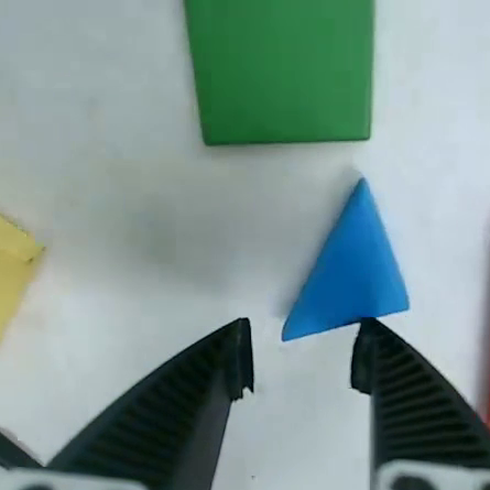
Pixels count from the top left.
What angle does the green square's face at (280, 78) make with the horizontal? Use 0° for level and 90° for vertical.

1°

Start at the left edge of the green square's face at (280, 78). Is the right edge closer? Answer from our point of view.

Yes

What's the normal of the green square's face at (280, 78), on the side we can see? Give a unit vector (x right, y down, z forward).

[-0.20, 0.43, -0.88]

